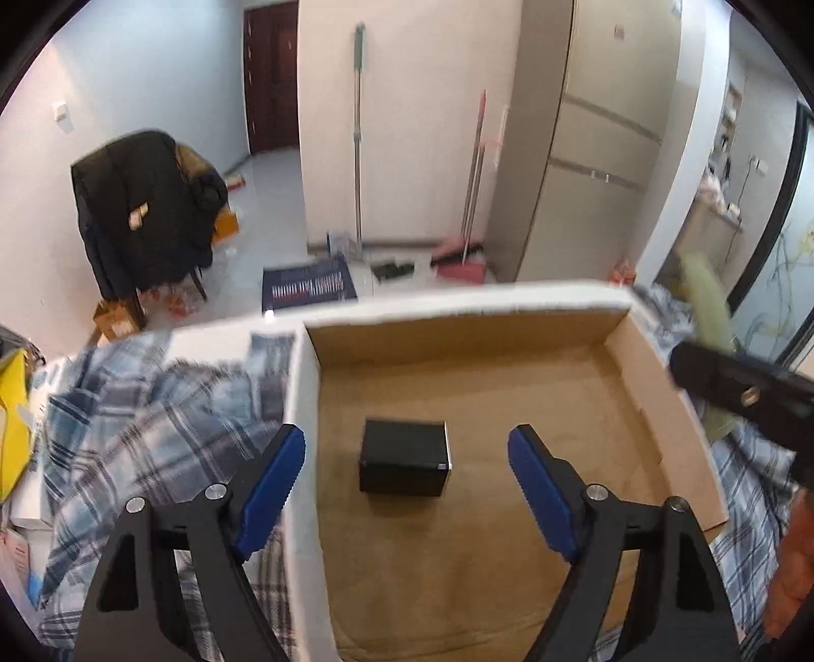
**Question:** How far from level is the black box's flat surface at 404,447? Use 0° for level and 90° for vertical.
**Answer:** 10 deg

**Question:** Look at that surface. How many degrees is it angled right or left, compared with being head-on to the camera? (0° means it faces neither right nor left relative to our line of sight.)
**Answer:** Right by 5 deg

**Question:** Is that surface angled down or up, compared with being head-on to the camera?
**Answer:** Up

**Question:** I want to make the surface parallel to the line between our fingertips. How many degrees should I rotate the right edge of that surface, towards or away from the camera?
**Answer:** Turn it towards the camera by 4 deg

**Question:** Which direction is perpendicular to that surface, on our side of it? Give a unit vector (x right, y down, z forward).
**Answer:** x=0.08, y=-0.78, z=-0.62

